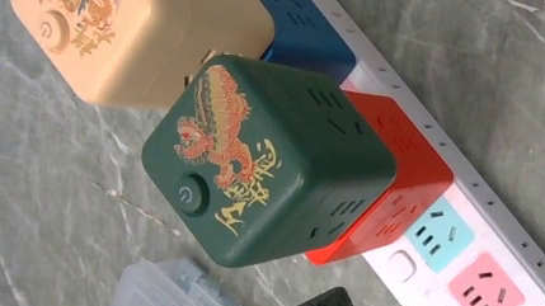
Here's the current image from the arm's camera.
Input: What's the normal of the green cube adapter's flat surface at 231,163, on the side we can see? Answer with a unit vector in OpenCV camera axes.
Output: x=-0.66, y=0.00, z=-0.75
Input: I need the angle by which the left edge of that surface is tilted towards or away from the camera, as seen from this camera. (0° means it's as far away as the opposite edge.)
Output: away from the camera by 44 degrees
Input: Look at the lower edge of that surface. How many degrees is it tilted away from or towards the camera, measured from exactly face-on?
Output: away from the camera by 2 degrees
